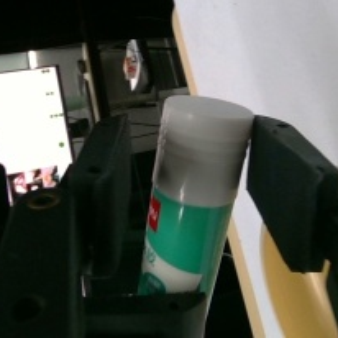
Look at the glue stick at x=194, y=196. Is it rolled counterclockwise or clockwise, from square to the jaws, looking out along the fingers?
clockwise

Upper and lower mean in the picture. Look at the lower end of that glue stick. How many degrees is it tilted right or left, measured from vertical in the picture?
left by 12 degrees

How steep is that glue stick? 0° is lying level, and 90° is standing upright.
18 degrees

